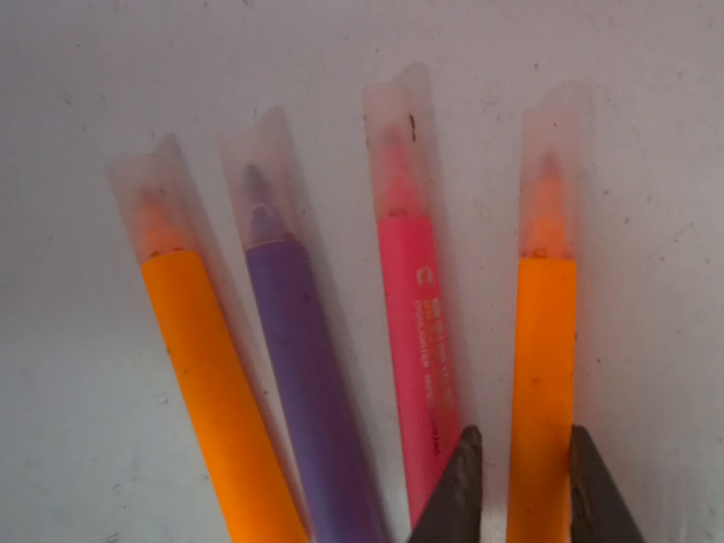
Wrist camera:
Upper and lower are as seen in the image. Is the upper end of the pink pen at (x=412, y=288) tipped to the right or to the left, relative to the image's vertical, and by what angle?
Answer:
7 degrees left.
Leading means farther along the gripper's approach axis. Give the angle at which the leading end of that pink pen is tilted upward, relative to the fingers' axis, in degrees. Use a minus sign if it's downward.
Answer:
57
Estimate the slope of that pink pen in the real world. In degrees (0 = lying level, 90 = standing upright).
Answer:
0 degrees.
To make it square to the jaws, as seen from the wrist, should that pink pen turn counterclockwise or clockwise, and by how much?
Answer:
Turn it 10 degrees CW.
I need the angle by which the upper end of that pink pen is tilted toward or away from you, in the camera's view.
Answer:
1 degree away.
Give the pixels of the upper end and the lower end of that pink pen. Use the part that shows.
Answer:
(x=388, y=83) and (x=438, y=516)
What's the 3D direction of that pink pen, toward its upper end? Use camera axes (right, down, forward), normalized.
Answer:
(-0.12, -0.99, 0.06)
